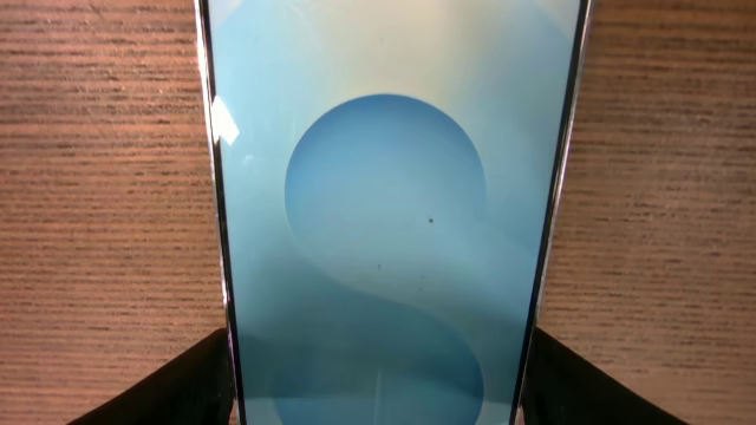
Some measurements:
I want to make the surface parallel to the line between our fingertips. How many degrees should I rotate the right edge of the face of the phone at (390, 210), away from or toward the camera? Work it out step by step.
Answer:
Normal (right, down, forward): [-0.01, 0.28, -0.96]
Line between the fingertips: [1.00, 0.01, 0.00]
Result: 0°
